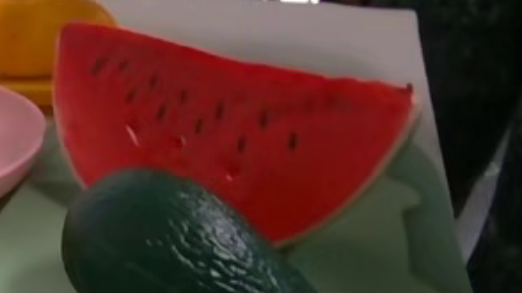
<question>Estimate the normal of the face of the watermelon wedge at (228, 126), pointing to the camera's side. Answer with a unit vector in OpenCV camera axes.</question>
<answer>(-0.32, -0.10, -0.94)</answer>
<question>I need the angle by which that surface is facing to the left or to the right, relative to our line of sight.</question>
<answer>21° left.</answer>
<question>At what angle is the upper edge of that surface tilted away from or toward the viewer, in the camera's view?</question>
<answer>8° away.</answer>
